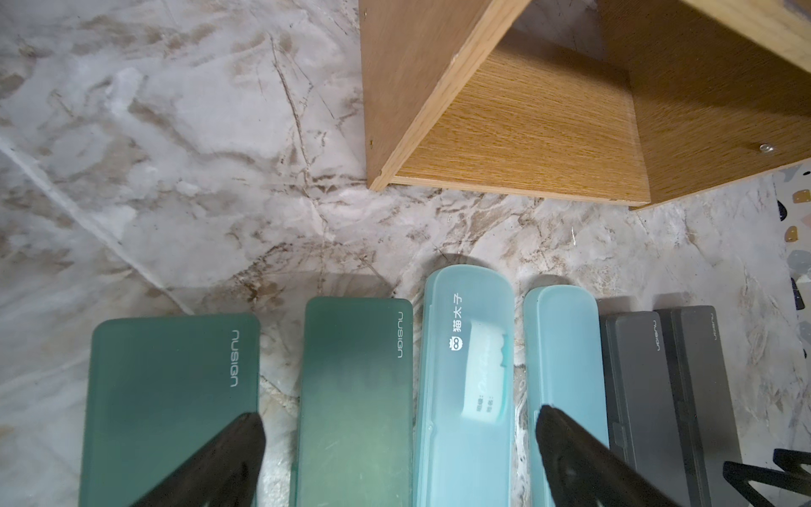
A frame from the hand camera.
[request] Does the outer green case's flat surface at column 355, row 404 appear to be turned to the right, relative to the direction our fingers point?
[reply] Yes.
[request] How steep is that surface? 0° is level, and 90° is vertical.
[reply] 1°.
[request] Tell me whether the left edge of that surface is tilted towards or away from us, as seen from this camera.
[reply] Towards us.
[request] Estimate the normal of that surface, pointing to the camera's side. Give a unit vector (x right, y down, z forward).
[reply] x=0.38, y=-0.16, z=-0.91
